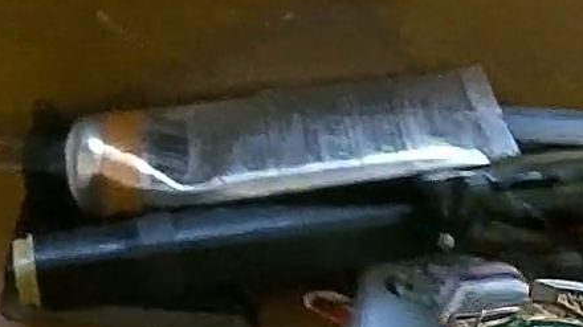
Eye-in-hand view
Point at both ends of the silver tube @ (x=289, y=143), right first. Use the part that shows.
(x=516, y=109) and (x=64, y=180)
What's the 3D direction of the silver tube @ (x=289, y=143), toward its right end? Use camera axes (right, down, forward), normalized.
x=0.98, y=-0.16, z=0.11
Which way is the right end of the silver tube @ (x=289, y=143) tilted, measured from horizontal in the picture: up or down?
up
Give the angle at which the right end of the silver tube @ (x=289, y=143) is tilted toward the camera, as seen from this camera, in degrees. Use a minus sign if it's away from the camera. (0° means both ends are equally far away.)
-7
